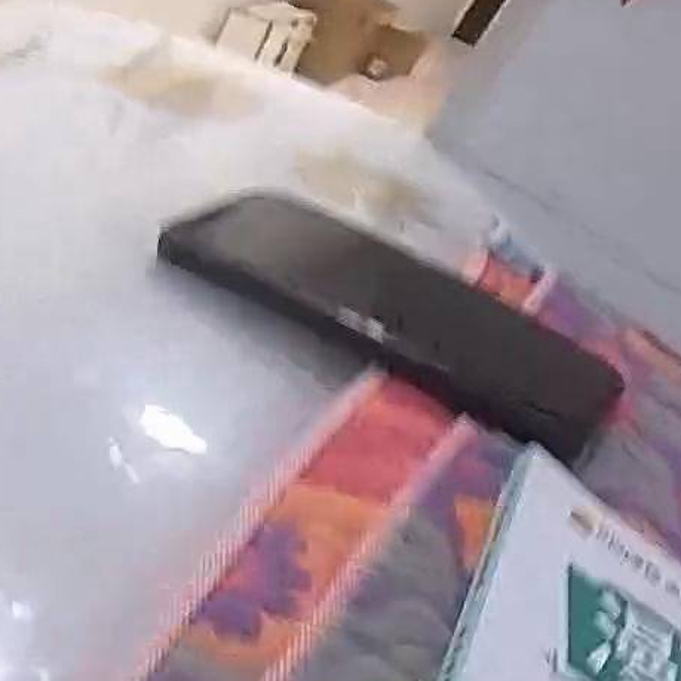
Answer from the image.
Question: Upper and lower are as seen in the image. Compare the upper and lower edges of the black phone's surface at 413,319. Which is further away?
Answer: Upper.

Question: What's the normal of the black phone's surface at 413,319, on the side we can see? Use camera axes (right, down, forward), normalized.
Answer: x=0.31, y=-0.80, z=-0.52

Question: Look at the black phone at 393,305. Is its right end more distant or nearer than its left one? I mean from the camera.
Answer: Nearer.

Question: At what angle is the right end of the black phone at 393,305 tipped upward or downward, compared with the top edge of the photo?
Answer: 27 degrees down.

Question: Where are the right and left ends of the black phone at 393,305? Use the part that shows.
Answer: 599,427 and 174,208

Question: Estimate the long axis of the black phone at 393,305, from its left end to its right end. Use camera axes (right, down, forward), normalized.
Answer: x=0.85, y=0.48, z=-0.23

